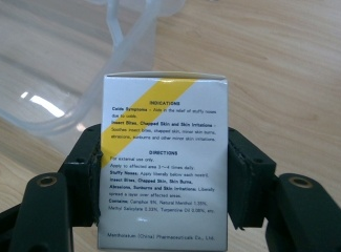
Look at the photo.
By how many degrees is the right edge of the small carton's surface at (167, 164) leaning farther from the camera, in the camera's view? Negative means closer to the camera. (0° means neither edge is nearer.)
5
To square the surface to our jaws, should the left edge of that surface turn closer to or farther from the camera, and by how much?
turn it closer to the camera by 2 degrees
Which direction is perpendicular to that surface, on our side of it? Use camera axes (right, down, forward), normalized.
(0.11, -0.10, -0.99)
